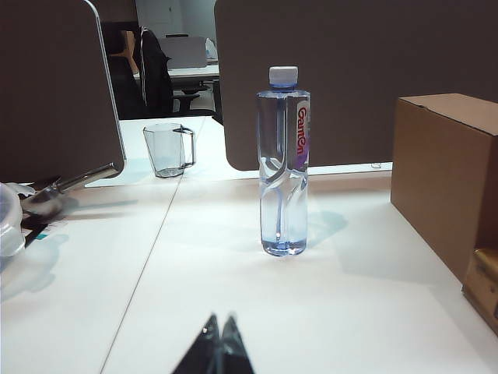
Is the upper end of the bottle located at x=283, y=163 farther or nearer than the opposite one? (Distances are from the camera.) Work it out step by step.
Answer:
Ends: upper x=282, y=67; lower x=284, y=256
Axis, lower to upper (right, down, forward): x=-0.05, y=-0.91, z=-0.40
Result: nearer
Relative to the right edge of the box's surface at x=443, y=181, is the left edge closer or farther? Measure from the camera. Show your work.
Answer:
Normal (right, down, forward): x=-1.00, y=0.08, z=0.05
Result: farther
